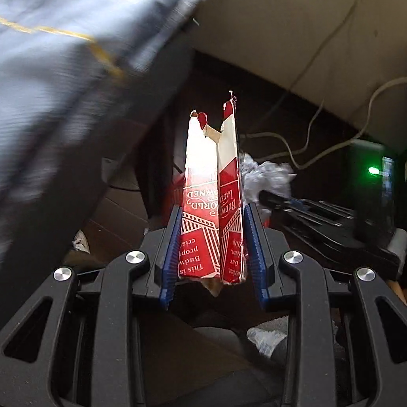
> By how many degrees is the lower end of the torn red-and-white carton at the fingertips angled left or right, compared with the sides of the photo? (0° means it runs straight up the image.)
right by 1 degree
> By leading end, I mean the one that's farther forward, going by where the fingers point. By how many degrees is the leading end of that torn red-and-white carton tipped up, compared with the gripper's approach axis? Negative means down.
34
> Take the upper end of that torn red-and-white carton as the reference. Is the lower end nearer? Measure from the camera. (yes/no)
yes
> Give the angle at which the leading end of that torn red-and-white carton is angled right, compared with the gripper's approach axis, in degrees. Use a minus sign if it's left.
-1
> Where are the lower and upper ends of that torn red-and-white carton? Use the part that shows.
213,293 and 211,93
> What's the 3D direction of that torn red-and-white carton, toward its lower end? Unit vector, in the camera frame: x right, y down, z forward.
x=-0.01, y=0.88, z=-0.47
